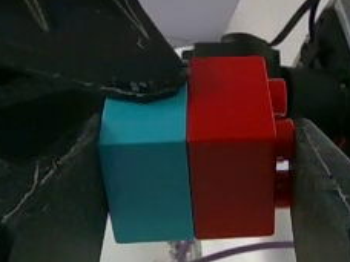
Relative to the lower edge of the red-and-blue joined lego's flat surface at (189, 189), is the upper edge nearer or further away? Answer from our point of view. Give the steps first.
Normal (right, down, forward): (-0.06, 0.60, -0.79)
Result: Nearer
